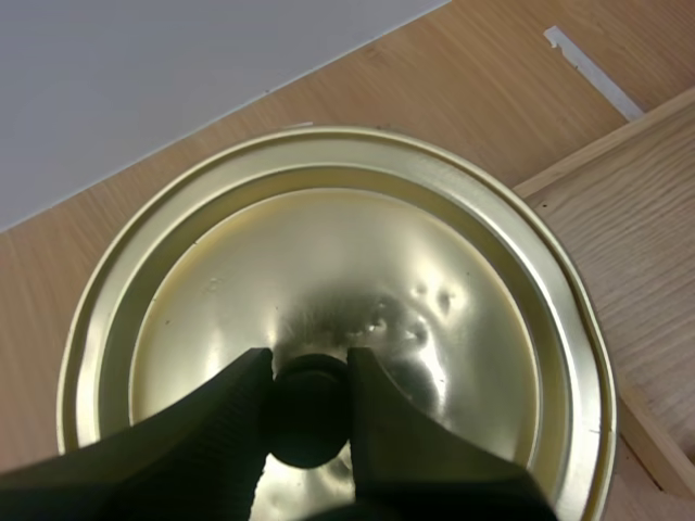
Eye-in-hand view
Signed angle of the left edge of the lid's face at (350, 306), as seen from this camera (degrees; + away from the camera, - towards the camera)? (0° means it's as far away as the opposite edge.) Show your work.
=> Normal (right, down, forward): [-0.11, -0.07, -0.99]
Result: 6
